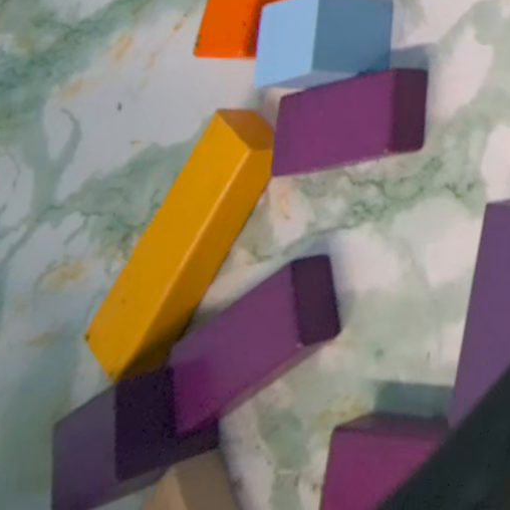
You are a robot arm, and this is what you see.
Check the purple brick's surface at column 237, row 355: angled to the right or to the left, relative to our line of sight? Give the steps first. Normal (right, down, forward): (-0.81, 0.07, -0.58)
Result: To the left
